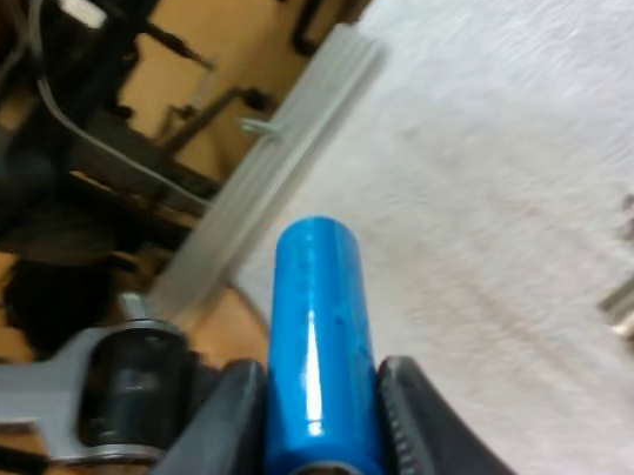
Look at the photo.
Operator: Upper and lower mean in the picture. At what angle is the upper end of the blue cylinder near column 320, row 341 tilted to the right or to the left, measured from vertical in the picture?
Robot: 0°
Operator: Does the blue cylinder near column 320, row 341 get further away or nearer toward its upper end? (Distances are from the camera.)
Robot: Further away
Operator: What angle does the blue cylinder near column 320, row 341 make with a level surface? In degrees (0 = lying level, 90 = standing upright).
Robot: 20°
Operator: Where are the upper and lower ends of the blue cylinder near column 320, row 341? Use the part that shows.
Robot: column 319, row 217 and column 321, row 474
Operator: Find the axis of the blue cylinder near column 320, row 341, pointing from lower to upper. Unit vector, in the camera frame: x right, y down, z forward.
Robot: (0.00, -0.52, 0.86)
